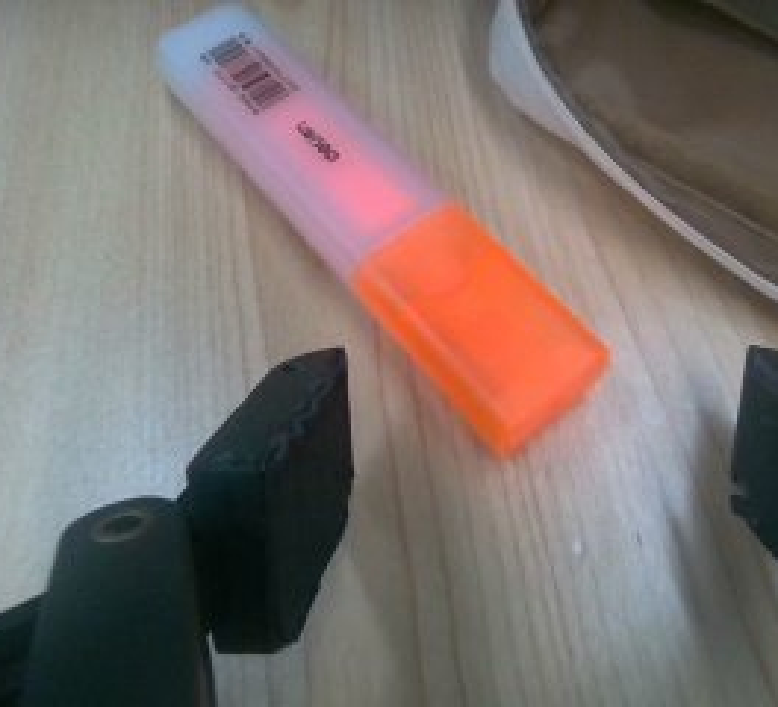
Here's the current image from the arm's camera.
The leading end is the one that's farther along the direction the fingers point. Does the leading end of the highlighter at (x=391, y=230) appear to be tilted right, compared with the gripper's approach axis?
No
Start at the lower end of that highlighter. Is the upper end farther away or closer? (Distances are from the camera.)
Farther away
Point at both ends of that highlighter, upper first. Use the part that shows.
(x=187, y=13) and (x=562, y=411)
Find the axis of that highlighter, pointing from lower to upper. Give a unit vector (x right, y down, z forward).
[-0.58, -0.69, 0.44]
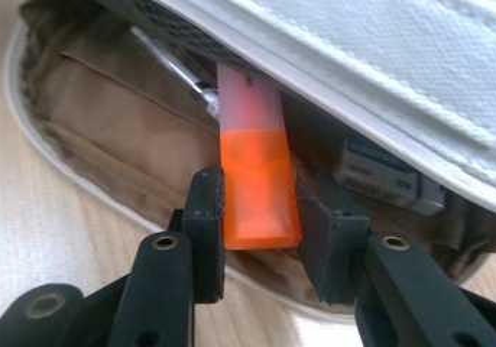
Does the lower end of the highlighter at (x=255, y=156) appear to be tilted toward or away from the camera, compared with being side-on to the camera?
Toward the camera
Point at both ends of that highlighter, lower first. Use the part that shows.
(x=264, y=248) and (x=246, y=60)
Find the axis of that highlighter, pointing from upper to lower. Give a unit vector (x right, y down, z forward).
[0.07, 0.86, -0.51]
